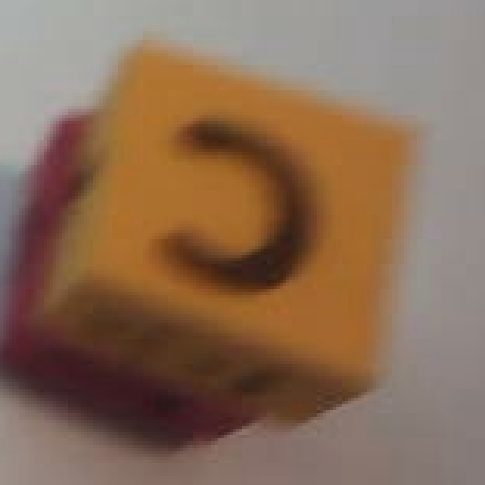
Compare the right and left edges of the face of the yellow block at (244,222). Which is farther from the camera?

Right.

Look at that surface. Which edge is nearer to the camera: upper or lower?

Lower.

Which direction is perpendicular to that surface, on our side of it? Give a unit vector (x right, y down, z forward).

x=0.28, y=-0.27, z=-0.92

